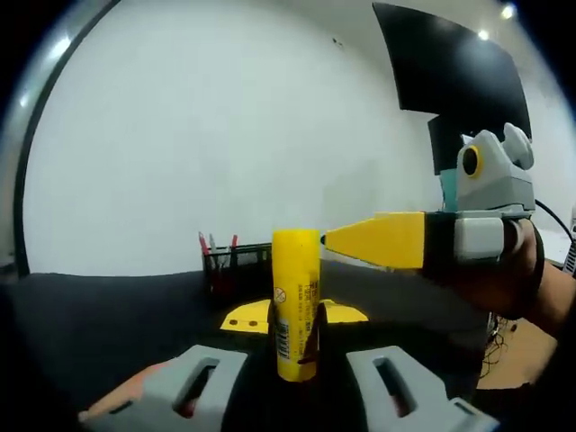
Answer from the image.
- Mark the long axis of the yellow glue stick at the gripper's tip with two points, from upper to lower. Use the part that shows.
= <298, 229> and <294, 382>
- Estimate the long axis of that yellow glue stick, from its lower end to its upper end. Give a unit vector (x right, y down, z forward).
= x=0.02, y=-0.99, z=0.10
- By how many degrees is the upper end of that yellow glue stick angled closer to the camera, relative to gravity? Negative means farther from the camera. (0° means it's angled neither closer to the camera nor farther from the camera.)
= -7
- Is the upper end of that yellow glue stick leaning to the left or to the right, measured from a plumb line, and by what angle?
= 3 deg to the right
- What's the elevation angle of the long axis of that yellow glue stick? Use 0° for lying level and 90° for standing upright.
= 83 deg
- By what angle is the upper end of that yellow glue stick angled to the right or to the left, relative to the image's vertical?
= 1 deg to the right
